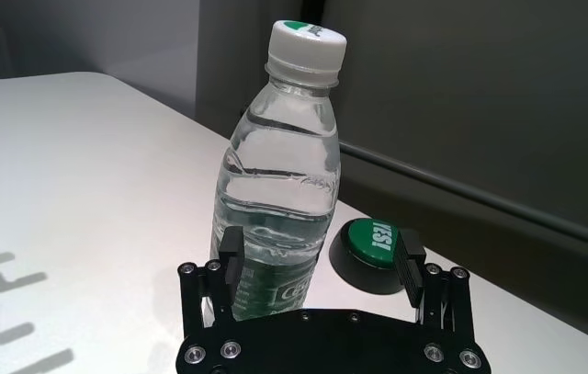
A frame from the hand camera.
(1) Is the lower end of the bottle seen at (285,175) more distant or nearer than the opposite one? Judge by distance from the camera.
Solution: more distant
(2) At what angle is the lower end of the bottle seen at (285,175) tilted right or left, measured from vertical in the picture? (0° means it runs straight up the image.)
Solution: 7° left
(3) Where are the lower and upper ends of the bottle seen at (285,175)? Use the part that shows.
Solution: (267,323) and (304,22)
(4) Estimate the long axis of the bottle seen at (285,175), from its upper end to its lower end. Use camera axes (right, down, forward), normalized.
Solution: (-0.12, 0.92, 0.37)
